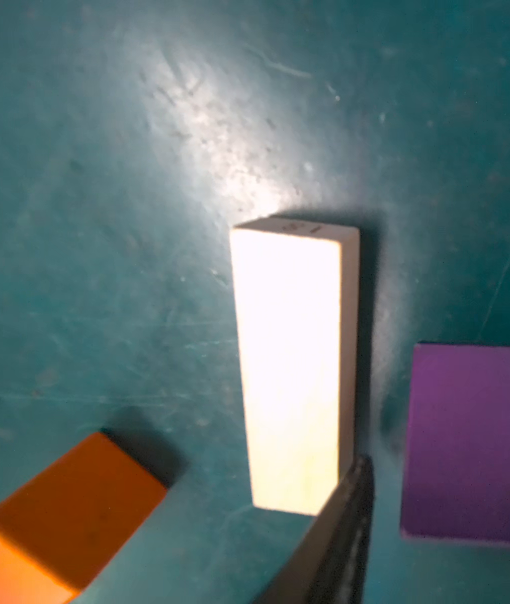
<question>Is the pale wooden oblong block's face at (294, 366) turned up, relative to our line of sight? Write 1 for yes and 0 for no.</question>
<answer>0</answer>
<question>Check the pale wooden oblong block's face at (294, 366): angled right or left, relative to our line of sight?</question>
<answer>Left</answer>
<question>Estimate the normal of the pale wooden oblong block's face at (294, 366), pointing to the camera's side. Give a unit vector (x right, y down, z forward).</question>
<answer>x=-0.50, y=0.36, z=-0.79</answer>
